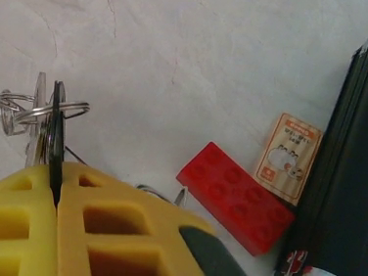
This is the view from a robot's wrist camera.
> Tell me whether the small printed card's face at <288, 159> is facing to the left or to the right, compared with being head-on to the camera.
right
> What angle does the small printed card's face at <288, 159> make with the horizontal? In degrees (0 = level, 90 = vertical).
2 degrees
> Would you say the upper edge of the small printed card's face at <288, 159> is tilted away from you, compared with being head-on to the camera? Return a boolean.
true
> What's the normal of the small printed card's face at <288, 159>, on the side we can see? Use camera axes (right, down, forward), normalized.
x=0.20, y=-0.35, z=-0.92
